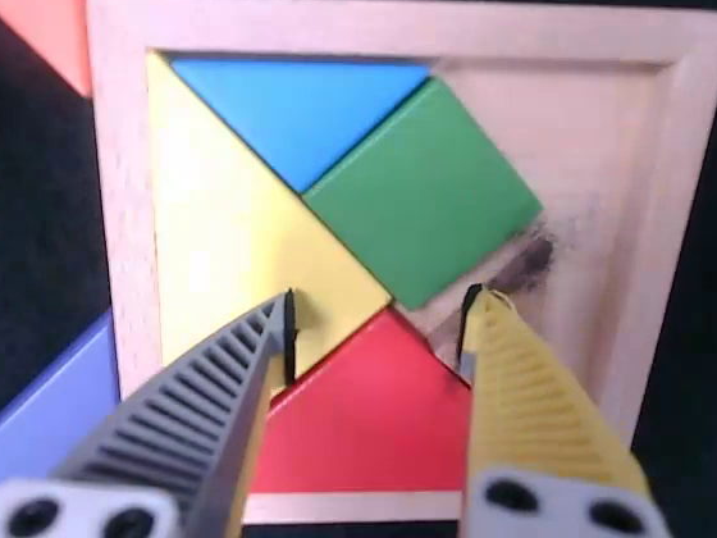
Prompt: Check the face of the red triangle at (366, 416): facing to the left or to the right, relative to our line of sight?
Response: to the right

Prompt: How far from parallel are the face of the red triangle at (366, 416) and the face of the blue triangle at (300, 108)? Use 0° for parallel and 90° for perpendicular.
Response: 4 deg

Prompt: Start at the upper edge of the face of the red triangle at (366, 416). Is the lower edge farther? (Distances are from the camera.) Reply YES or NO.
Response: YES

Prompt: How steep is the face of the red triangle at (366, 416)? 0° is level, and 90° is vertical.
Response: 2 deg

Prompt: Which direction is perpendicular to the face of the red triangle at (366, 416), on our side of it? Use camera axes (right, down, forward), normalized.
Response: (0.12, 0.42, -0.90)

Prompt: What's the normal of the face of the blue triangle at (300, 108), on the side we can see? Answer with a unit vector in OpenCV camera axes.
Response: (0.07, 0.39, -0.92)

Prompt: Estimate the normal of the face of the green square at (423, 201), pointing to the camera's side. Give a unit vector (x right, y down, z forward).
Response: (0.13, 0.43, -0.89)

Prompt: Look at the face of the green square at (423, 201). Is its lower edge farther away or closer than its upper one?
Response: farther away

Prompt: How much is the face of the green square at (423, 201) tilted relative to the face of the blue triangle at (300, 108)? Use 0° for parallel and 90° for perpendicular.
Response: 4 deg

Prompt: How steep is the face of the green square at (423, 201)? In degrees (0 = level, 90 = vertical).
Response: 3 deg

